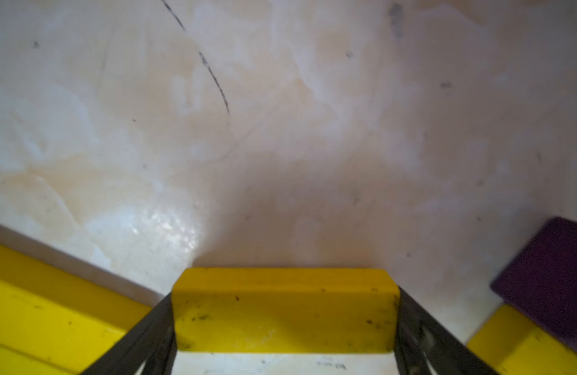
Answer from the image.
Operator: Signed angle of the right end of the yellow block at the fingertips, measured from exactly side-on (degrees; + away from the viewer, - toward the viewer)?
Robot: 3
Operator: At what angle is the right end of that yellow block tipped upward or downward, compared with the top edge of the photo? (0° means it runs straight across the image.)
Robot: 2 deg down.
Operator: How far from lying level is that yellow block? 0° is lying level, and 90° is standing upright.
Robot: 2 deg.
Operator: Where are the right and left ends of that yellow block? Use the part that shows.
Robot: column 404, row 313 and column 169, row 307
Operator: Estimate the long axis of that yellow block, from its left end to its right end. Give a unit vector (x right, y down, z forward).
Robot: [1.00, 0.02, 0.05]
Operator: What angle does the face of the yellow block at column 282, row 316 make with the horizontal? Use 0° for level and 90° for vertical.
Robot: 4 deg.
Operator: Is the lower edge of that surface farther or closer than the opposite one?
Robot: Farther.
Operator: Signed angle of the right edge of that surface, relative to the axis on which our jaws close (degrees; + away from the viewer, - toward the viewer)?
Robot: 1
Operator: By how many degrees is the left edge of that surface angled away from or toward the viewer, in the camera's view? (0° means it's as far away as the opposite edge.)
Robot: 2 deg toward.
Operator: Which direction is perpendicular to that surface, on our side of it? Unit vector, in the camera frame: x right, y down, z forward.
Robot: [0.06, 0.13, -0.99]
